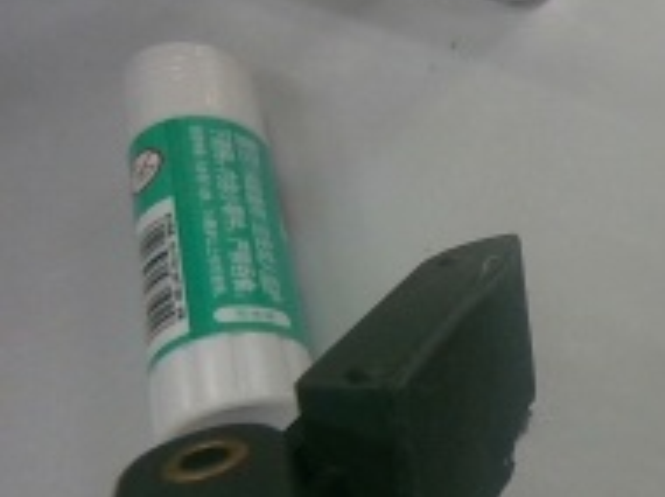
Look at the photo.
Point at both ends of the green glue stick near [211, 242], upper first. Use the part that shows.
[186, 43] and [234, 431]
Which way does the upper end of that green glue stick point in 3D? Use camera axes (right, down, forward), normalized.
(-0.14, -0.75, 0.65)
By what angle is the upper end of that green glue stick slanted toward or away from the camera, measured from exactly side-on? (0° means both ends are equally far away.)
away by 44°
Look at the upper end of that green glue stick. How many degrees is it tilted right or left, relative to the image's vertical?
left by 7°
